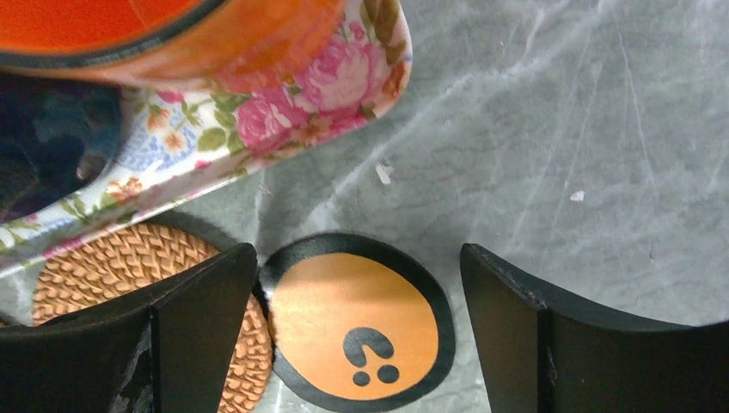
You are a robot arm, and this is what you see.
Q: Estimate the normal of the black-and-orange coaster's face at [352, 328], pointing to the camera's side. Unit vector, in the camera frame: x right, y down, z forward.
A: (-0.07, 0.21, -0.97)
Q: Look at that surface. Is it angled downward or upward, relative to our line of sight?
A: Downward
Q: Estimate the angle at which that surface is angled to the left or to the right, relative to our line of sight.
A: 6° to the left
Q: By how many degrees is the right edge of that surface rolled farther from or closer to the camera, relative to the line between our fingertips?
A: 3° closer to the camera
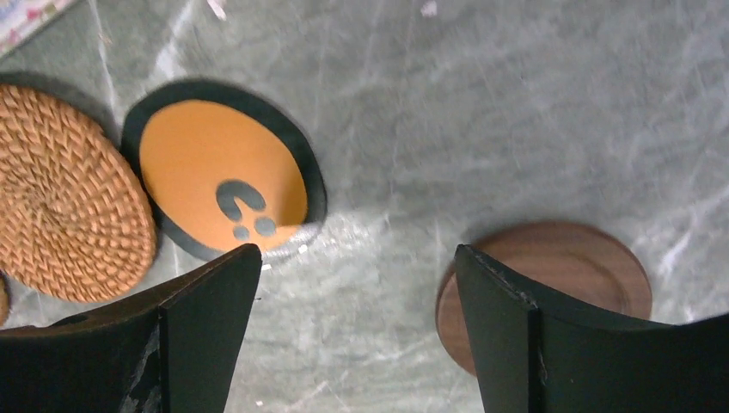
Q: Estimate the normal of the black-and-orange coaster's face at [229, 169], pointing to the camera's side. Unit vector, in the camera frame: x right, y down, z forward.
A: (-0.12, 0.39, -0.91)
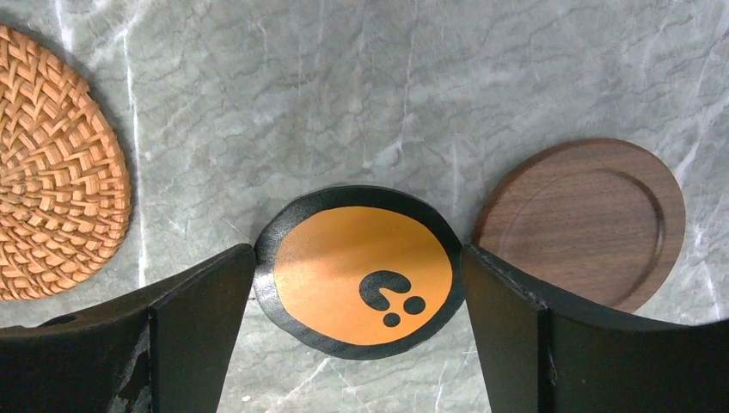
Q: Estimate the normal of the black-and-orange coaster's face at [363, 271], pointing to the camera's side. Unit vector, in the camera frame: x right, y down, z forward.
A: (0.03, 0.32, -0.95)
